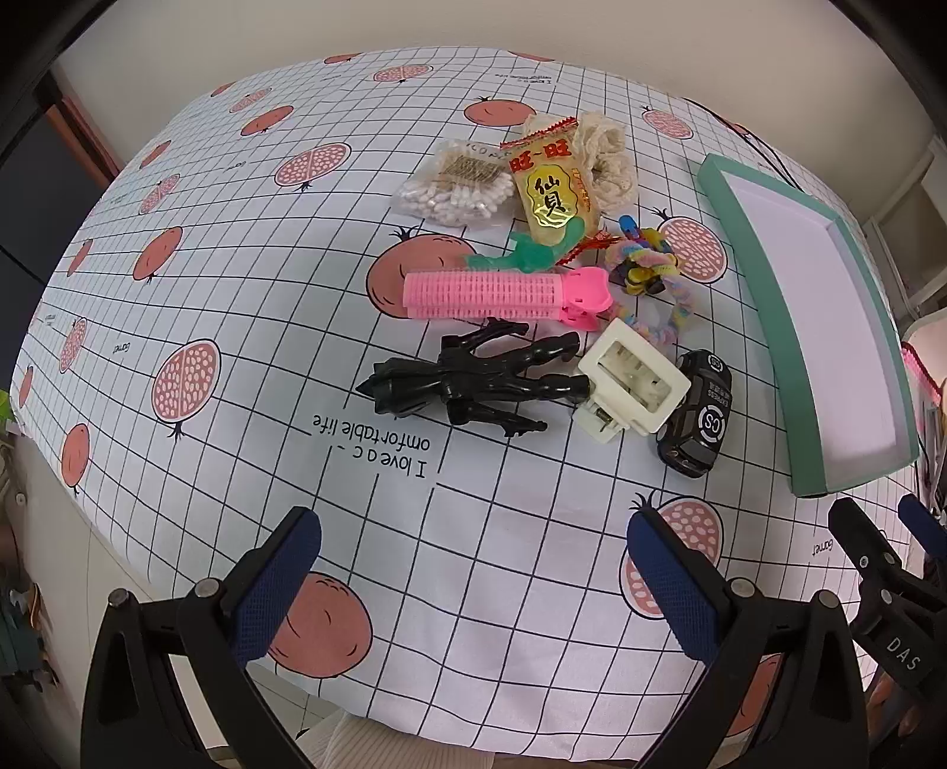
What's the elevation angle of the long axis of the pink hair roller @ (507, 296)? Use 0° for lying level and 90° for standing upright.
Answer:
3°
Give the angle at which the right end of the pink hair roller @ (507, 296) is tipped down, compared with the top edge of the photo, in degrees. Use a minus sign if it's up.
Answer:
2
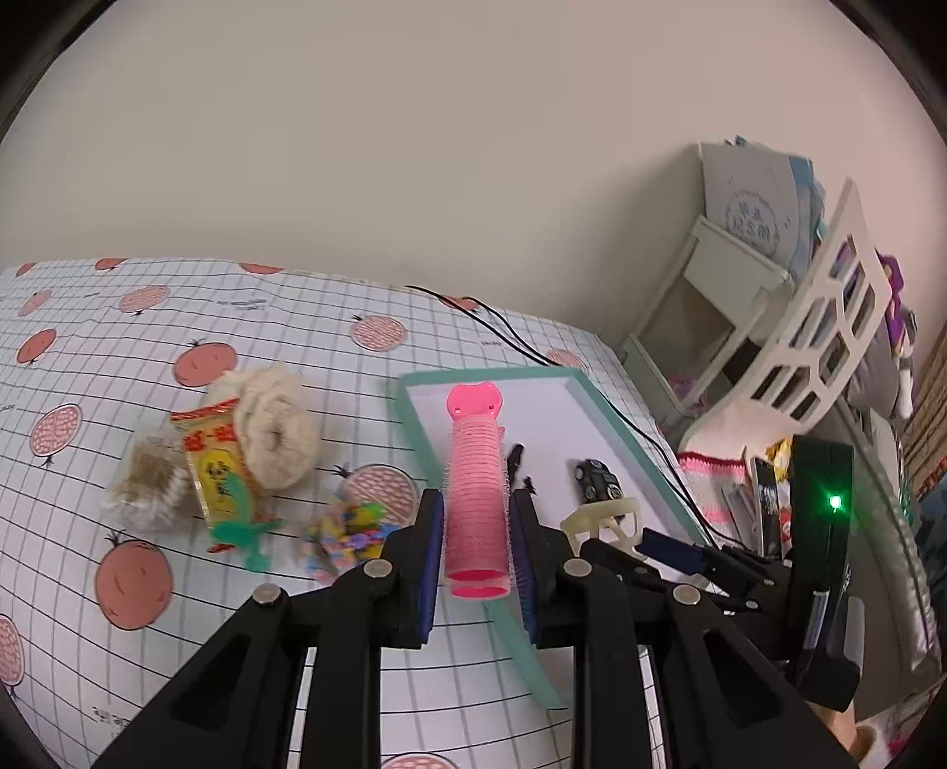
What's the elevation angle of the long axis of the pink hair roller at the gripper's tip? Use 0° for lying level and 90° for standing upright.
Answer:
3°
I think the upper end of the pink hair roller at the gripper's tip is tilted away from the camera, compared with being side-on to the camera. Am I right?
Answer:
yes
